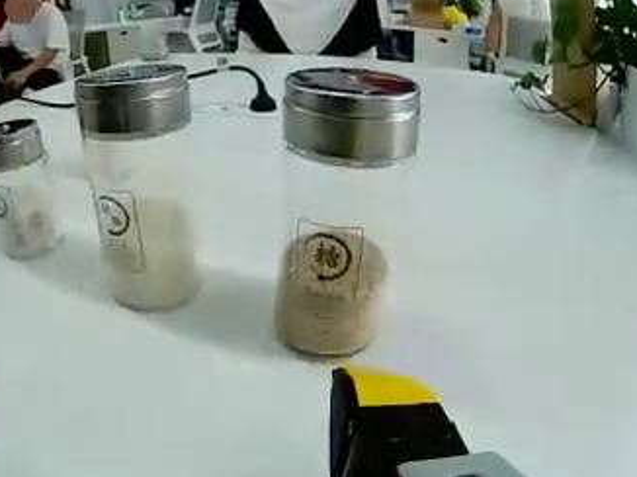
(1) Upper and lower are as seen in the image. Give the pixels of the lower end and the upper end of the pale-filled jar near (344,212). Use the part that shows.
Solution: (321,356) and (352,67)
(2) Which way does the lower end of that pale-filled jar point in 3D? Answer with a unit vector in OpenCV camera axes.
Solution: (-0.07, 0.84, 0.53)
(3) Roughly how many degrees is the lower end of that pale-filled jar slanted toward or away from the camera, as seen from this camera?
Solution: Away from the camera by 32 deg.
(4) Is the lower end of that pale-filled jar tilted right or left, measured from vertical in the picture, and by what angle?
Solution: Left by 6 deg.
